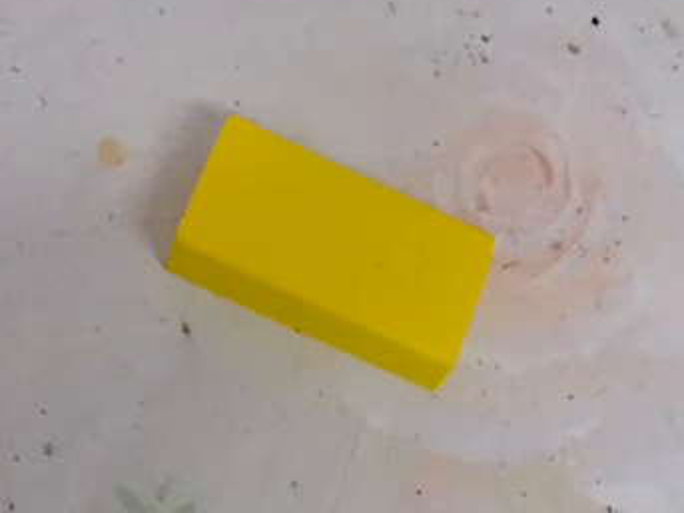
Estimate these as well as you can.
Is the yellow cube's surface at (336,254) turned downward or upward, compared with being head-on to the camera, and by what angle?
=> 22 deg up
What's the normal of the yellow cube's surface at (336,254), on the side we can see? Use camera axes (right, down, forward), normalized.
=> [0.20, -0.37, -0.91]
